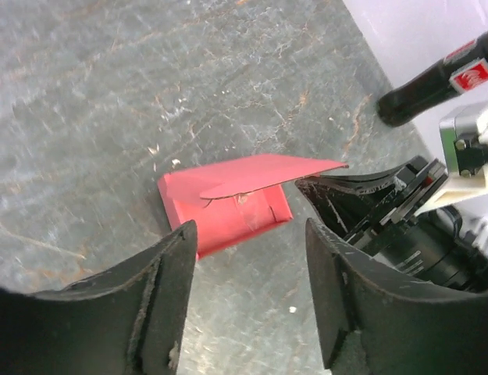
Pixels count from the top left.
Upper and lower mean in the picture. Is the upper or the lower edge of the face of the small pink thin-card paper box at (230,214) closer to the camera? Lower
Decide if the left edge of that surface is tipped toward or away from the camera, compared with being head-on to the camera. Toward
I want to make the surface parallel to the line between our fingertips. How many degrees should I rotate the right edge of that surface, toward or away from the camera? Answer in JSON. {"turn": "toward", "degrees": 32}
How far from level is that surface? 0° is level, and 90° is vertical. 1°
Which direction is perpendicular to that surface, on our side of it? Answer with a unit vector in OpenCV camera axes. [0.50, -0.29, -0.82]
